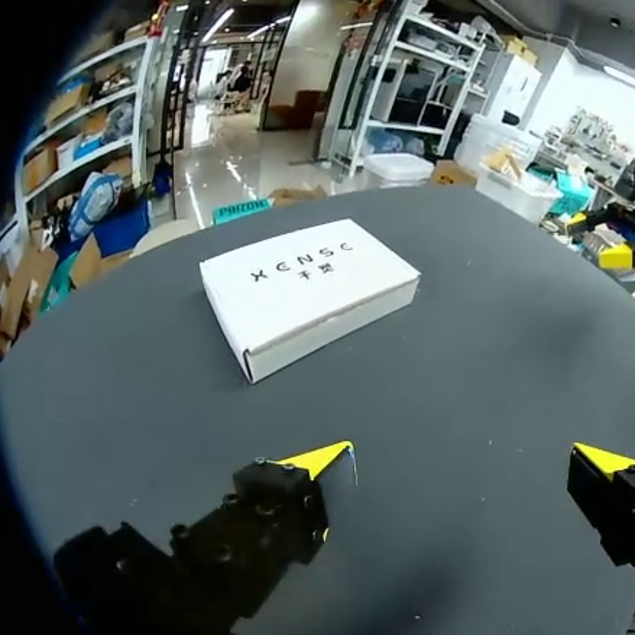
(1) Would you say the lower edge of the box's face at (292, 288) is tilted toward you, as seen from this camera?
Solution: yep
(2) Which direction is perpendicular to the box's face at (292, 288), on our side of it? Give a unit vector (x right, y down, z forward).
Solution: [0.00, -0.72, -0.70]
